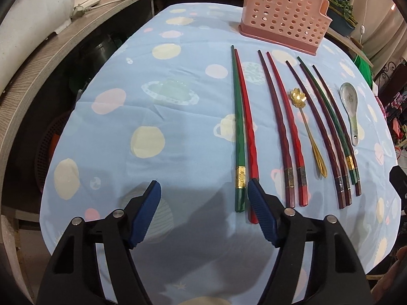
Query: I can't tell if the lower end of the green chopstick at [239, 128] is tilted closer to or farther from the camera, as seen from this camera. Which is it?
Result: Closer
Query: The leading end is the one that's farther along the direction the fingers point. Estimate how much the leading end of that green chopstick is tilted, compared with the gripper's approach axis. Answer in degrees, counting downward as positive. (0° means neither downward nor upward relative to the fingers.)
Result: -49
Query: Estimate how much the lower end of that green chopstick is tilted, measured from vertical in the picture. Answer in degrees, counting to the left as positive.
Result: -2
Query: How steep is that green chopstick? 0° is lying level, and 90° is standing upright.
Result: 0°
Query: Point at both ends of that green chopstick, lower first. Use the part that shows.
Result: [239, 212] and [232, 45]
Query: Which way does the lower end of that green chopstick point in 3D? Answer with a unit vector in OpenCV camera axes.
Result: (-0.07, 0.93, -0.36)
